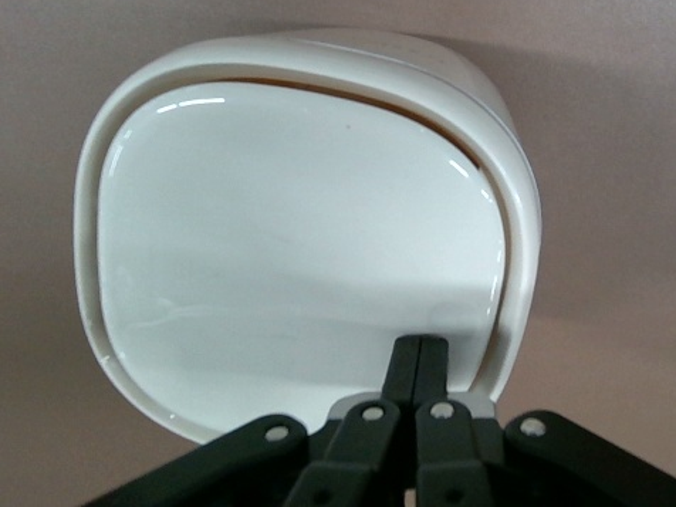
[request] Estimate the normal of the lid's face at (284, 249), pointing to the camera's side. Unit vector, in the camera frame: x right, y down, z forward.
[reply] (-0.26, 0.43, -0.86)
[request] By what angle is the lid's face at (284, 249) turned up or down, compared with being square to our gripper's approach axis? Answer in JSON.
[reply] {"direction": "down", "degrees": 10}
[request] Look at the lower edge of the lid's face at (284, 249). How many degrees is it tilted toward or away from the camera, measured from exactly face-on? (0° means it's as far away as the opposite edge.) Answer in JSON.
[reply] {"direction": "away", "degrees": 27}
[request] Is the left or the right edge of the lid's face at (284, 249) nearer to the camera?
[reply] right
